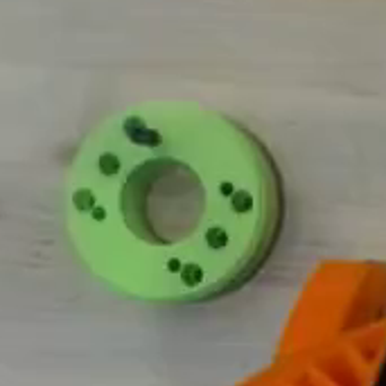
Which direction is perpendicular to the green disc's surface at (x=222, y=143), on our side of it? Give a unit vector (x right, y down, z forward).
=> [-0.42, -0.13, -0.90]
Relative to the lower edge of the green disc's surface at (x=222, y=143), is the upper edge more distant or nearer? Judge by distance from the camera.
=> more distant
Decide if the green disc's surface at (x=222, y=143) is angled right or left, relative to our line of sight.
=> left
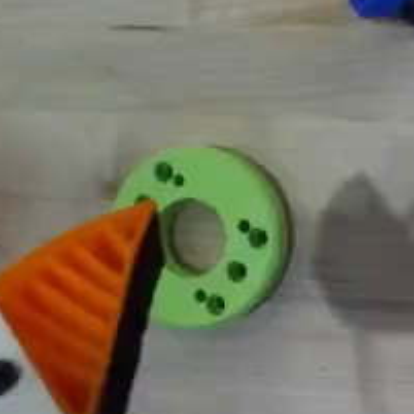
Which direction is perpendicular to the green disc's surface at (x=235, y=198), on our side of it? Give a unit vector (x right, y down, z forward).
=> [-0.38, 0.01, -0.92]
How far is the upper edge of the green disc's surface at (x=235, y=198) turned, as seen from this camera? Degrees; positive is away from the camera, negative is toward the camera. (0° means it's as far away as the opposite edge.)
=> 0
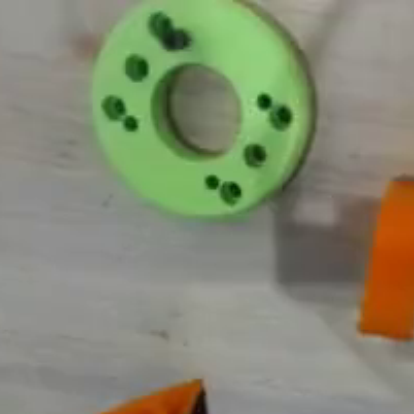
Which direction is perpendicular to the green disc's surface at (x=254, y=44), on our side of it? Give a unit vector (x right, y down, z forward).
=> [-0.27, 0.19, -0.94]
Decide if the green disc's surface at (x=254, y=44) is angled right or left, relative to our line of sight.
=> left
